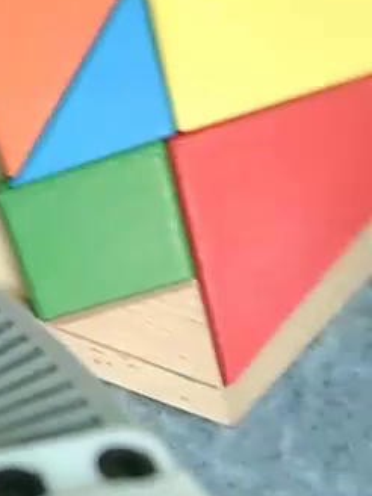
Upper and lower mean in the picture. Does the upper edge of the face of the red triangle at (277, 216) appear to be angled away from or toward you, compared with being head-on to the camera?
toward

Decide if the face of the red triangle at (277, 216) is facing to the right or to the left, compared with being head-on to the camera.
right

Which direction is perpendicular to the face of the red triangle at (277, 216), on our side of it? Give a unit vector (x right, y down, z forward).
x=0.35, y=0.54, z=-0.77

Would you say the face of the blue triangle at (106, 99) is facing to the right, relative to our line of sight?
yes

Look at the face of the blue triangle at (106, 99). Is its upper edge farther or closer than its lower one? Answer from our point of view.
closer

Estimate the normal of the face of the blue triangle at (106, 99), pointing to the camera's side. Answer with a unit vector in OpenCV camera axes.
x=0.32, y=0.50, z=-0.80

